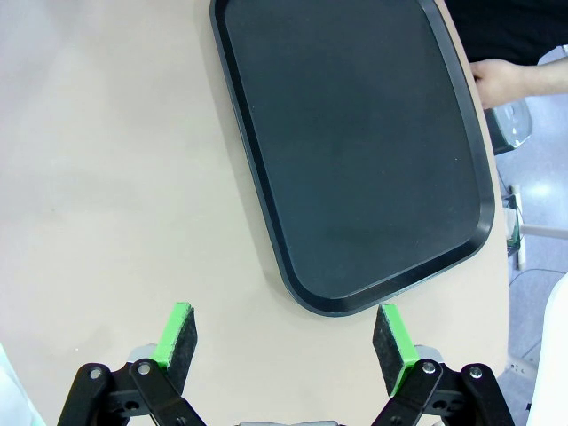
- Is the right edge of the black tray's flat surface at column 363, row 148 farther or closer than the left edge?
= Farther
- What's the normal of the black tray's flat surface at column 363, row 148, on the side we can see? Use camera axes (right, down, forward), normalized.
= (0.24, 0.04, -0.97)
